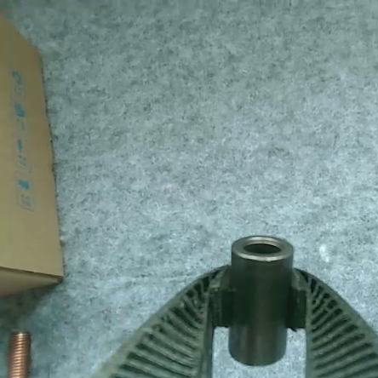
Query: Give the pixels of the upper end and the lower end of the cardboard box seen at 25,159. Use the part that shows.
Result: 19,19 and 34,291
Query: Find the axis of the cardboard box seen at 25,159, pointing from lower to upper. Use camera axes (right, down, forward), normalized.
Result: (-0.18, -0.91, 0.39)
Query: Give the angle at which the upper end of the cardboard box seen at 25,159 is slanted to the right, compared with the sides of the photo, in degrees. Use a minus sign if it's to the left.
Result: -3
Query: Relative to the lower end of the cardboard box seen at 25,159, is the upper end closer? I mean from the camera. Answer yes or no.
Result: No.
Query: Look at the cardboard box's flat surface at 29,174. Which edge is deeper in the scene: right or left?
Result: Right.
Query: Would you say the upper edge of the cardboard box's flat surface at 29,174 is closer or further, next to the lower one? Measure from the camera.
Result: Further.
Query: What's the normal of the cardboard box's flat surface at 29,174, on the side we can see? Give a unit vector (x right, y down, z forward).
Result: (0.94, -0.28, -0.22)
